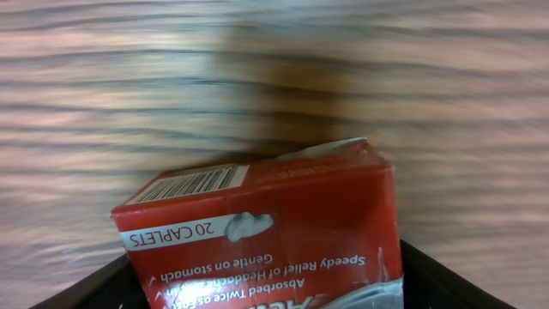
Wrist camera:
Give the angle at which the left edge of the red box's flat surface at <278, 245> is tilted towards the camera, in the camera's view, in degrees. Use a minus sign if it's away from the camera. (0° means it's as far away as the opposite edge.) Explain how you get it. Normal (right, down, forward): x=0.00, y=0.20, z=-0.98
Result: 1
